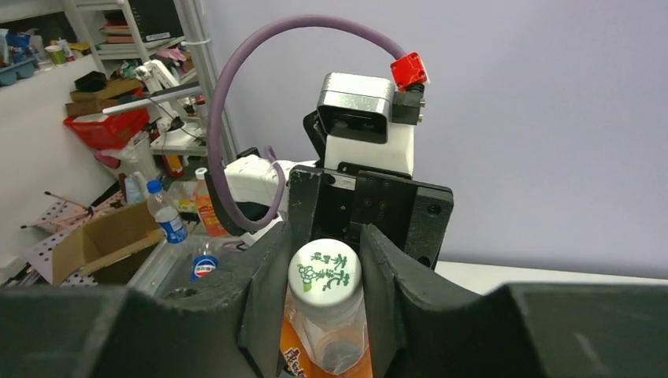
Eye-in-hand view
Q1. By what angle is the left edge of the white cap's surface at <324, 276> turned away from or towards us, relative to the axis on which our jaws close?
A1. 7° away.

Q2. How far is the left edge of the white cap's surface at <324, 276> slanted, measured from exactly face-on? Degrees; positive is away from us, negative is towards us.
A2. 8

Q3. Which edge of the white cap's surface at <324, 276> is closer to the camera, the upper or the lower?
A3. Lower.

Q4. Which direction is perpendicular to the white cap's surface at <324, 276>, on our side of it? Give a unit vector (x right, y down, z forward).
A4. x=-0.12, y=-0.53, z=-0.84

